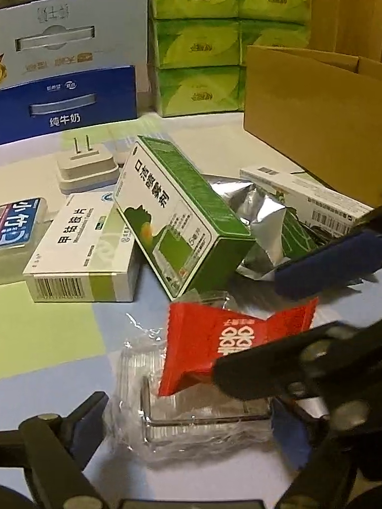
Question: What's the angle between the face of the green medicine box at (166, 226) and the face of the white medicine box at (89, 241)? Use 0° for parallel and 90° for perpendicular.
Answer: 67 degrees

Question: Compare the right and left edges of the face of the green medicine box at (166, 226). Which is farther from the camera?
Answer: Left

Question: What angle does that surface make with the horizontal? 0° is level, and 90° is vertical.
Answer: 66 degrees

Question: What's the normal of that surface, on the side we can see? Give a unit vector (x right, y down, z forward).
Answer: (-0.76, -0.03, -0.64)

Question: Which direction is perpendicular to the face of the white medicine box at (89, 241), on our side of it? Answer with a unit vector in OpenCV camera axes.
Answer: (0.00, -0.82, -0.57)

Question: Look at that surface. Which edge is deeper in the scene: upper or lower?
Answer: Upper

